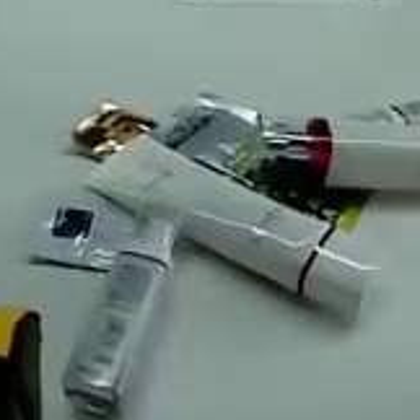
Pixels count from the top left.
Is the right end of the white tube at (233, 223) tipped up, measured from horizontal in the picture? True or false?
false
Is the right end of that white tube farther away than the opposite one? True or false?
false
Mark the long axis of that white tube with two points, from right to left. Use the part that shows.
(366, 290) and (106, 148)
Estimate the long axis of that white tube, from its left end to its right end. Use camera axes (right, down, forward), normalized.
x=0.76, y=0.42, z=-0.49
